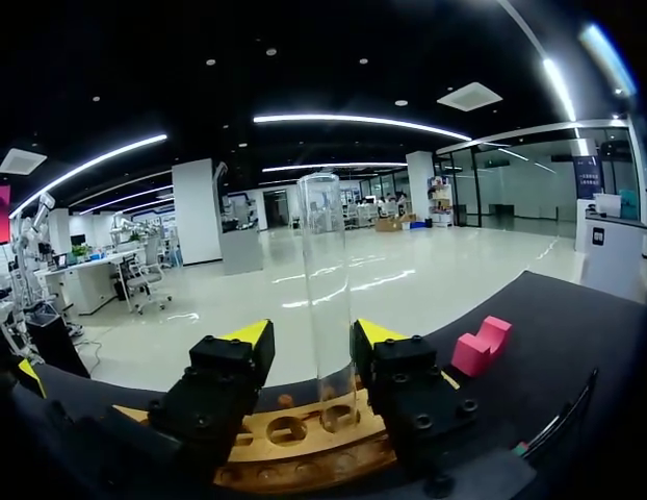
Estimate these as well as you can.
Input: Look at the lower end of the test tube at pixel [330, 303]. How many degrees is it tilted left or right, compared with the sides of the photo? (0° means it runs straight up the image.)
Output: Right by 5°.
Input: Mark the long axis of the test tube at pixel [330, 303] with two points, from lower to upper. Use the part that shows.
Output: [341, 431] and [318, 173]
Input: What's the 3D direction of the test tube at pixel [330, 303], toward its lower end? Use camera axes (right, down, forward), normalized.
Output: (0.09, 1.00, 0.03)
